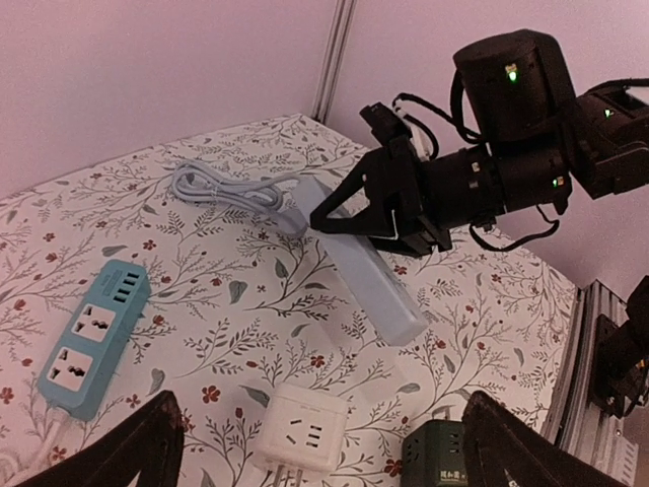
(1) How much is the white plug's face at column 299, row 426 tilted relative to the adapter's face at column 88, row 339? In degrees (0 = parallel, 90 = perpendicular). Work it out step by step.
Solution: Normal (right, down, forward): x=0.19, y=-0.72, z=-0.67
Other normal: x=0.23, y=-0.73, z=-0.64
Result: 3 degrees
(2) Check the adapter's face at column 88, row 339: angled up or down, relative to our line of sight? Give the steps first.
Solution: Normal (right, down, forward): x=0.23, y=-0.73, z=-0.64
Result: up
